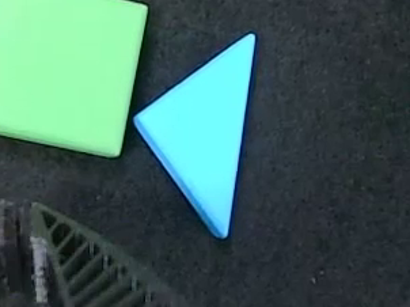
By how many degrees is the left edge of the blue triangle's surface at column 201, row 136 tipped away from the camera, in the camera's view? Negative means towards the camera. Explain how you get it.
Normal (right, down, forward): x=0.29, y=-0.04, z=-0.95
Result: -17
